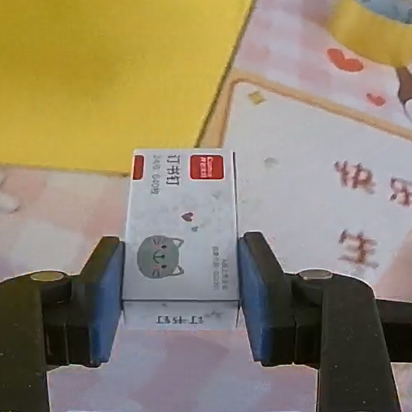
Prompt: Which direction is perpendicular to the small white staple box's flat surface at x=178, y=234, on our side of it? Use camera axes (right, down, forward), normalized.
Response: (0.02, -0.70, -0.71)

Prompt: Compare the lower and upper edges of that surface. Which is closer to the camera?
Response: the lower edge

